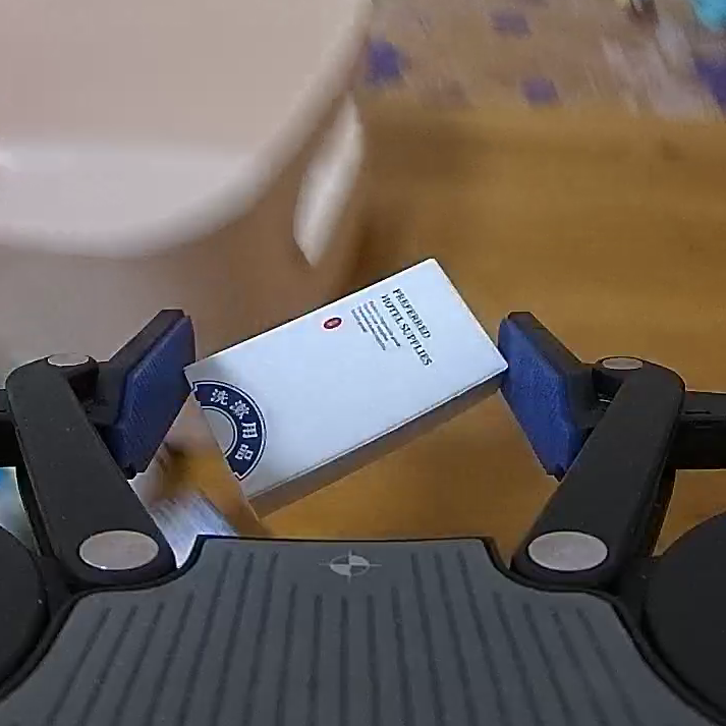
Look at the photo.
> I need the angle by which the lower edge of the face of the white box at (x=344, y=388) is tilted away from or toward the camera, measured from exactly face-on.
18 degrees toward
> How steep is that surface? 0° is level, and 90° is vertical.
21 degrees
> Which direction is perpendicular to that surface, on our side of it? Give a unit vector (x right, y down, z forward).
(0.02, -0.35, -0.94)
